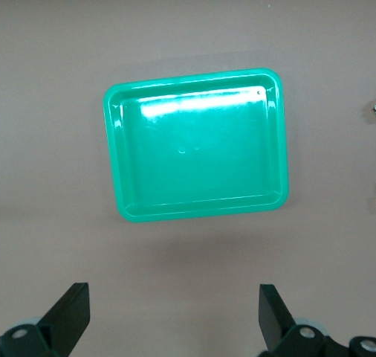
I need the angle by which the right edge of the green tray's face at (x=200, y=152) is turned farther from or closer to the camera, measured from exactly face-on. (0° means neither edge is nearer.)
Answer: 0 degrees.
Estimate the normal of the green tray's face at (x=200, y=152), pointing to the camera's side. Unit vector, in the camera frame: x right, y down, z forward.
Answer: x=-0.04, y=0.13, z=-0.99
